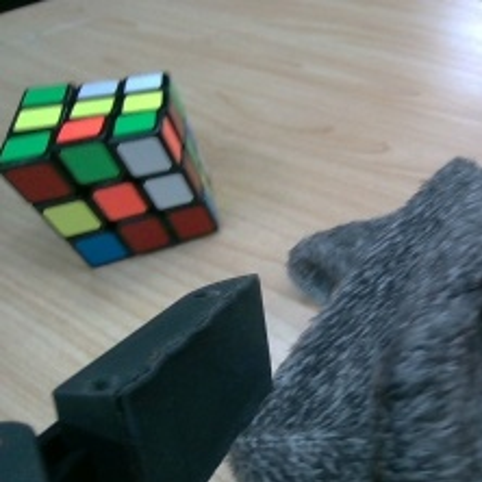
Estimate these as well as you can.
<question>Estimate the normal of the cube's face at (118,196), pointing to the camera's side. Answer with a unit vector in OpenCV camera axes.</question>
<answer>x=0.10, y=0.67, z=-0.74</answer>
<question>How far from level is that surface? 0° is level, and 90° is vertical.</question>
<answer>88°</answer>
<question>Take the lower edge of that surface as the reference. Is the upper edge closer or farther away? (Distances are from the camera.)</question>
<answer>closer</answer>
